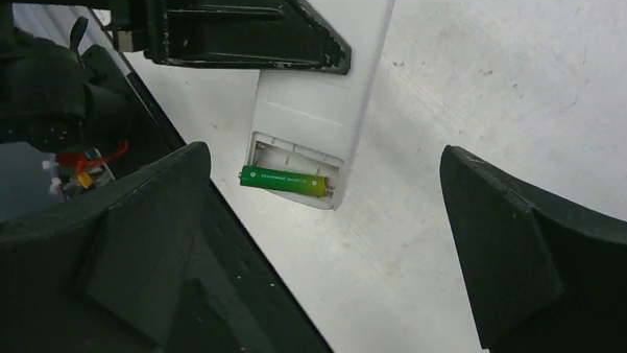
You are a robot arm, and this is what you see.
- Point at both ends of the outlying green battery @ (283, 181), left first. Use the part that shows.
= (239, 175) and (327, 188)
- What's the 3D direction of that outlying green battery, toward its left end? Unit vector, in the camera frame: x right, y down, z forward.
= [-0.99, -0.15, 0.07]
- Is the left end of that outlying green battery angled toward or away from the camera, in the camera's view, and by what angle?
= 8 deg away from the camera.
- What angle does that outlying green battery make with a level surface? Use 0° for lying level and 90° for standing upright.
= 14 deg.
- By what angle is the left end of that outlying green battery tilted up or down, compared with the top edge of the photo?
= 9 deg up.
